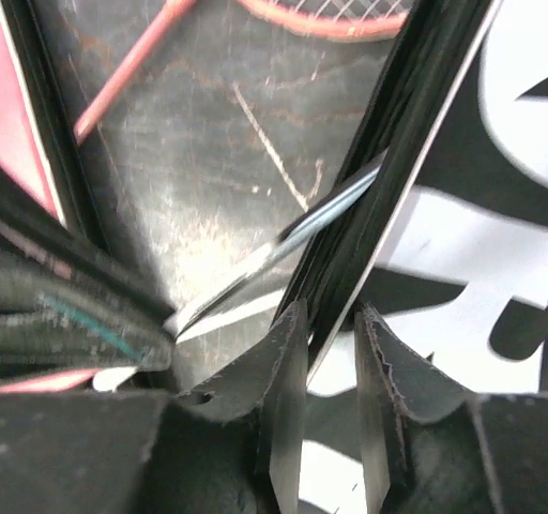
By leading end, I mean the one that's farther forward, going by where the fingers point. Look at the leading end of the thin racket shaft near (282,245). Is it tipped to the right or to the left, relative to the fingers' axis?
to the right

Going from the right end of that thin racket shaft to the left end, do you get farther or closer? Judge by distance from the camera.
farther

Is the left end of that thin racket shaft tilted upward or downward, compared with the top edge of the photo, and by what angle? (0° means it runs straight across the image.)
downward by 38 deg

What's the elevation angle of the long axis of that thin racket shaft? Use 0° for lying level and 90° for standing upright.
2 deg

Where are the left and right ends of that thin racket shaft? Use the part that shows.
(170,332) and (389,161)

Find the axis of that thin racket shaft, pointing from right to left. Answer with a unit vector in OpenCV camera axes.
[-0.74, 0.58, 0.33]

